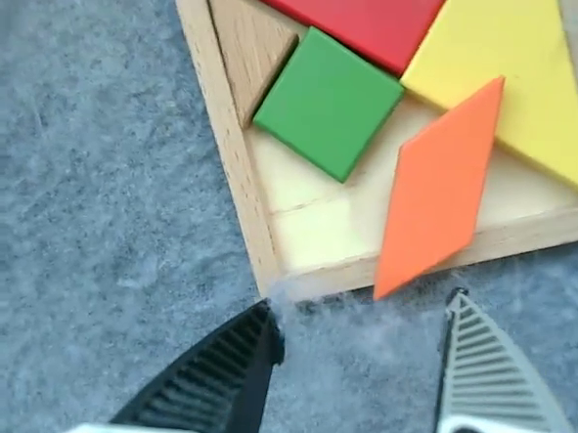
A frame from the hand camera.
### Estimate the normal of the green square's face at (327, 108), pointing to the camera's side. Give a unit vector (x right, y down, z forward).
[-0.18, 0.08, -0.98]

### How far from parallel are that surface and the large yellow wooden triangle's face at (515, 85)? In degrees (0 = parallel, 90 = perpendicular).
0 deg

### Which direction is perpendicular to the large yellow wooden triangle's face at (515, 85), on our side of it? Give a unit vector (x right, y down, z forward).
[-0.17, 0.08, -0.98]

